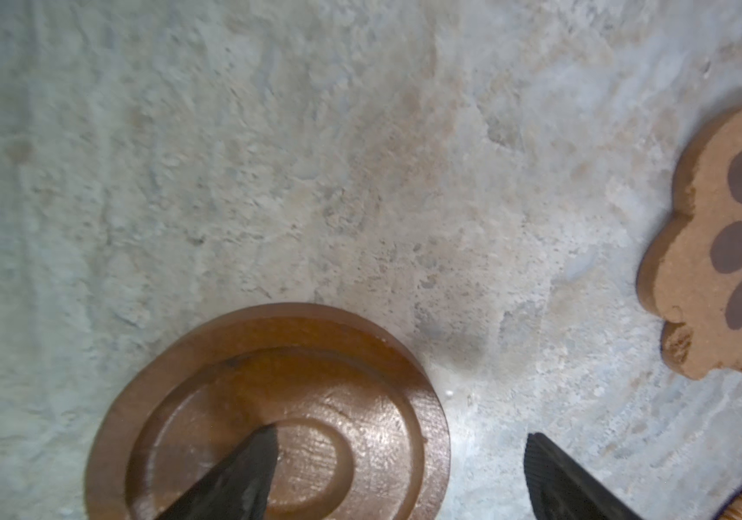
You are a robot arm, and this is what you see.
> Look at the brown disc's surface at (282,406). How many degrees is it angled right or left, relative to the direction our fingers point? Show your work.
Normal (right, down, forward): (0.09, 0.18, -0.98)
Fingers: (0.10, -0.42, 0.90)
Result: right by 12°
